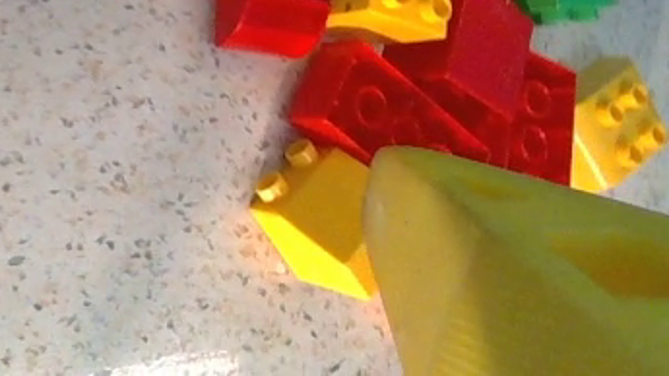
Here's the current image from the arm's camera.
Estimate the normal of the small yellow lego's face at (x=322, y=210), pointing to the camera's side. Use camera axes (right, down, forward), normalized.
x=0.03, y=-0.53, z=-0.85
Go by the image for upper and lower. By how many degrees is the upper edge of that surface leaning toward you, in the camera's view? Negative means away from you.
-31
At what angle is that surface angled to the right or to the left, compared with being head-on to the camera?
1° right
